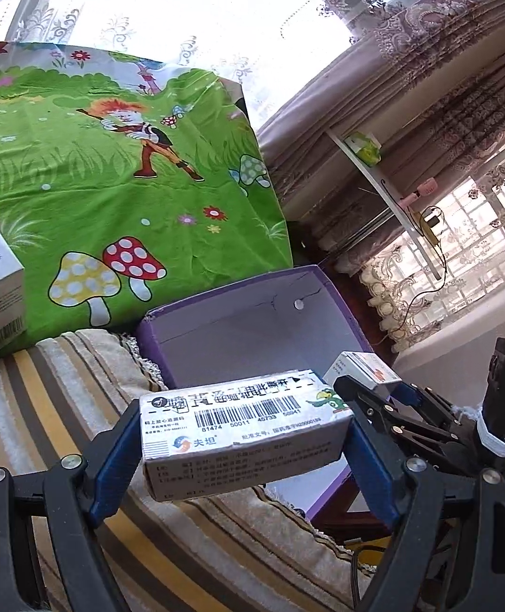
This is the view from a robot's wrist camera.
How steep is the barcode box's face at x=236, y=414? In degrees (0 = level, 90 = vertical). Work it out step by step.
Normal (right, down, forward): (0.06, -0.91, -0.40)
Up: (0.59, -0.49, -0.65)
Result: 42°
